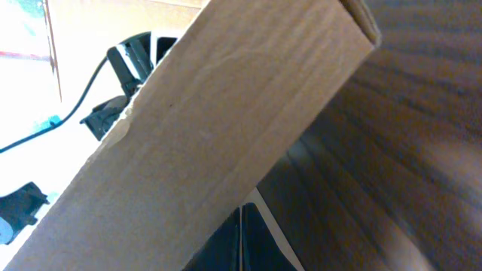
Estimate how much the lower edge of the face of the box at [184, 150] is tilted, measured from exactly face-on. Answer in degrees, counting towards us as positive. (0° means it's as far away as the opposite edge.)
-23
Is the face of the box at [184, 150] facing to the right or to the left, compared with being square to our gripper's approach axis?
Right.
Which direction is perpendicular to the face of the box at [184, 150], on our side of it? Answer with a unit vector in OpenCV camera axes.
x=0.19, y=0.33, z=-0.93
